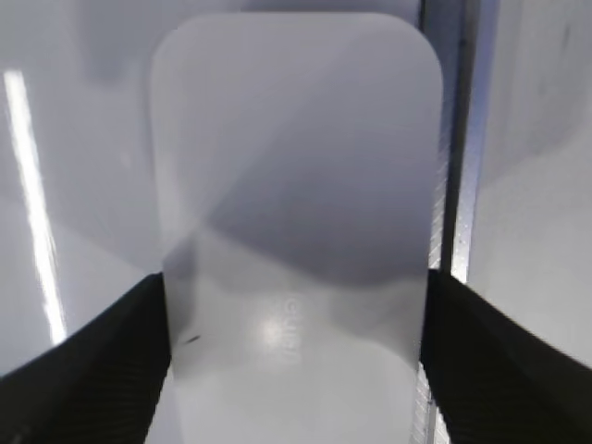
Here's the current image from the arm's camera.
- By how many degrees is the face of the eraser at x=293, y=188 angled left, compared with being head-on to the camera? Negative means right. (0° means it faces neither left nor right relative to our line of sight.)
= 1
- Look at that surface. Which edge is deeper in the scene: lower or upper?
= lower
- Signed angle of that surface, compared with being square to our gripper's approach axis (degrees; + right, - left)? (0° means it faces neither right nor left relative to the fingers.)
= -2
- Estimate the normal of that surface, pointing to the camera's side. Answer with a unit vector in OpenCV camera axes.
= (-0.01, 0.30, -0.96)
